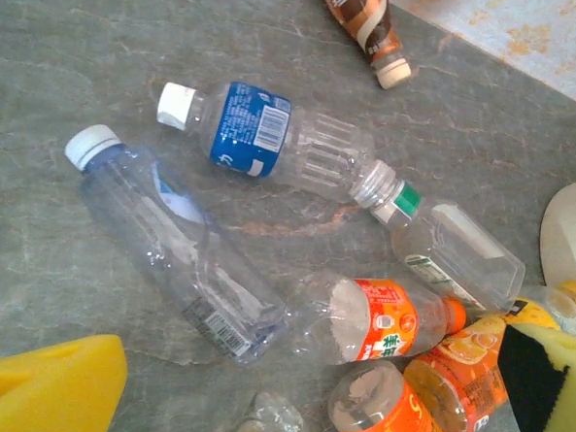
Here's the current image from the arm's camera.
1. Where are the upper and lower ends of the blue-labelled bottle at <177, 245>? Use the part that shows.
<80, 132> and <266, 350>
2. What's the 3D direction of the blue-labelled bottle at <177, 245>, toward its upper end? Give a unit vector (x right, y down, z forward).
[-0.65, -0.76, 0.00]
